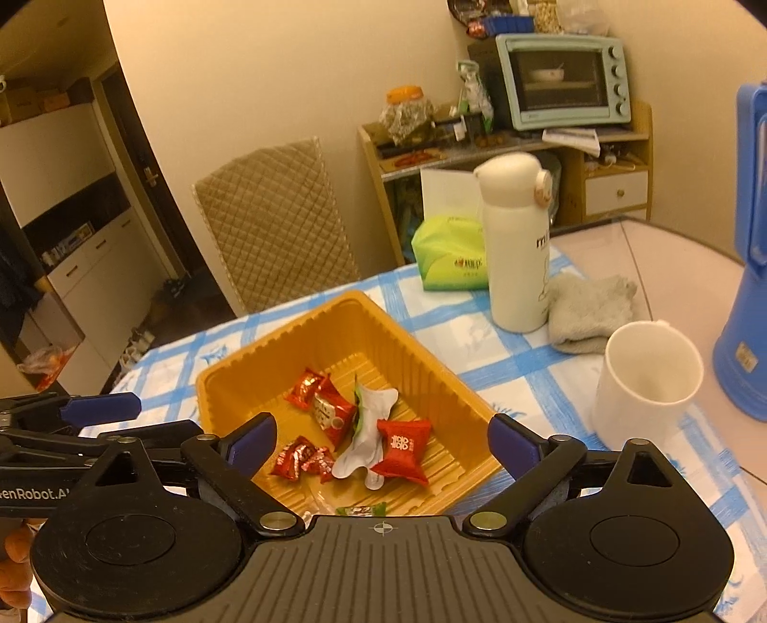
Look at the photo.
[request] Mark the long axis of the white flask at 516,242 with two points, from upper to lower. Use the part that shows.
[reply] 510,153 and 517,332
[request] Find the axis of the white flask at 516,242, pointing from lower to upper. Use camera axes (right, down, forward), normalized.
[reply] (-0.22, -0.79, -0.57)
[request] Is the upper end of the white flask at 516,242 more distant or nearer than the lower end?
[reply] nearer
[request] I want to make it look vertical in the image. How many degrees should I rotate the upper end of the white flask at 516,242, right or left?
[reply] turn it right by 2 degrees
